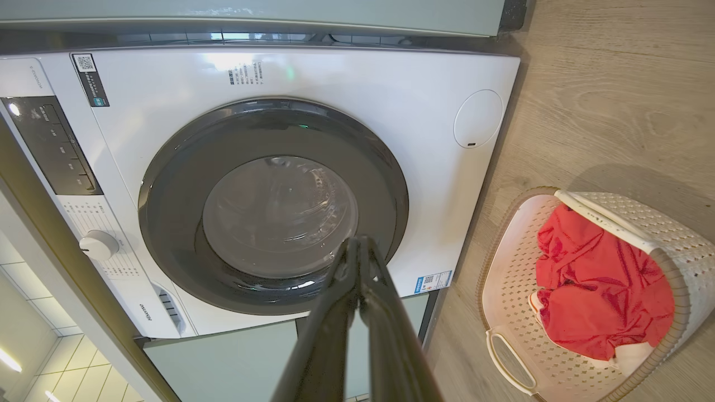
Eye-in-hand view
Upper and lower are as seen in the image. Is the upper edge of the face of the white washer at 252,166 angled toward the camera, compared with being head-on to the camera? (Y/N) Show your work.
Normal (right, down, forward): [0.25, 0.50, -0.83]
Result: Y
